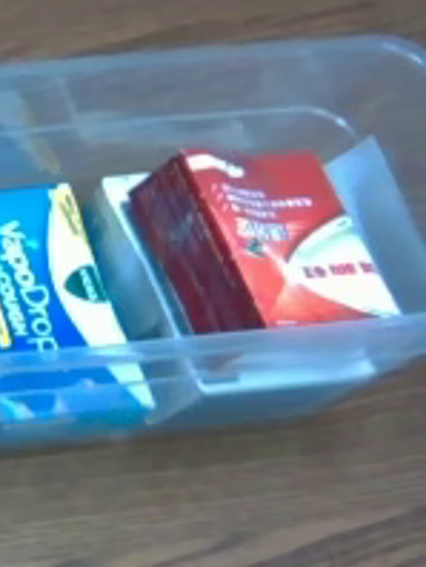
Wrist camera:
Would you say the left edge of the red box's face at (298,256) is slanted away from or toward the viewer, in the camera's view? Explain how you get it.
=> Normal (right, down, forward): x=0.69, y=-0.52, z=-0.50
Result: Toward the viewer
